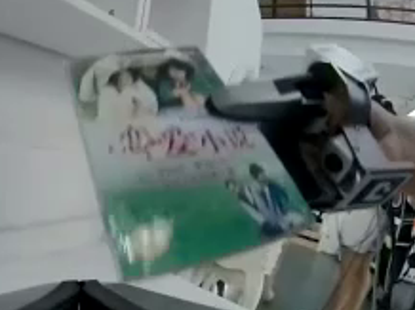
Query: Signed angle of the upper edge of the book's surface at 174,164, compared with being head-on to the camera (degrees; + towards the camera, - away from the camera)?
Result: -34
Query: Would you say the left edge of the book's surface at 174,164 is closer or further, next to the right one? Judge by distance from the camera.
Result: closer
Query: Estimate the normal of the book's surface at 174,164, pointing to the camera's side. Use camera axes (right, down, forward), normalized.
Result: x=0.33, y=-0.56, z=-0.76
